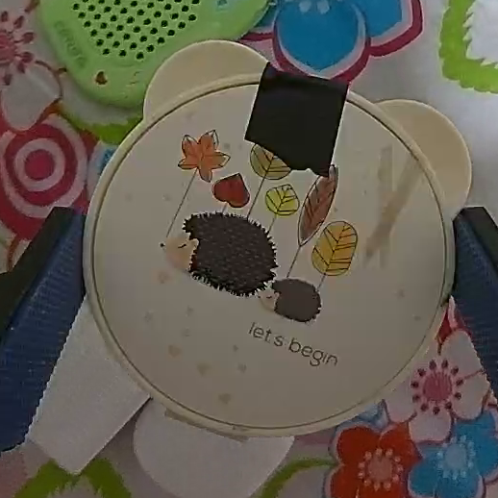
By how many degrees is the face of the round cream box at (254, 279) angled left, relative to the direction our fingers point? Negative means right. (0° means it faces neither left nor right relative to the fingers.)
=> 2
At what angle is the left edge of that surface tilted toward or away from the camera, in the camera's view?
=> 3° away
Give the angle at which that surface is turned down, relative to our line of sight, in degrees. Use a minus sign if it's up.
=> 5
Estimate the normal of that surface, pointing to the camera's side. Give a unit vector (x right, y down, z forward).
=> x=-0.06, y=0.03, z=-1.00
